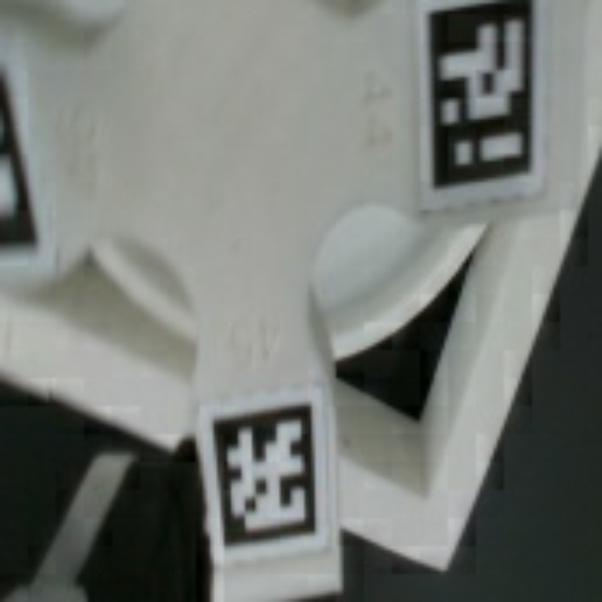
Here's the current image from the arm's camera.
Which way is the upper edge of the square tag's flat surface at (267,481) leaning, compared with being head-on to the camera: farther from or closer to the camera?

Closer.

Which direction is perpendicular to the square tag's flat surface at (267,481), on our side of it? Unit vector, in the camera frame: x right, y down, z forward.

[-0.02, 0.51, -0.86]

